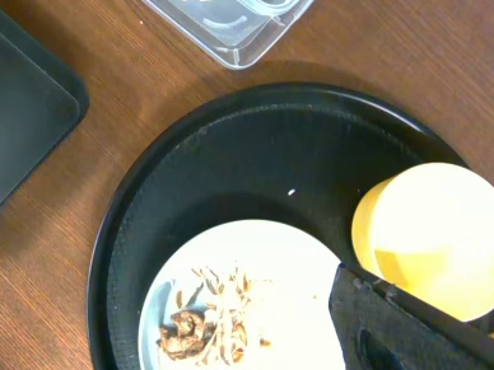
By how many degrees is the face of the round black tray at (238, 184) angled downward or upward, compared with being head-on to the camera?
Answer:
upward by 1°
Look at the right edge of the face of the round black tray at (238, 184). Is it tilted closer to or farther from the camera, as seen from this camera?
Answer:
farther from the camera
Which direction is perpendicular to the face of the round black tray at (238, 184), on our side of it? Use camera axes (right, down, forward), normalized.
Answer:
(0.33, -0.01, -0.94)
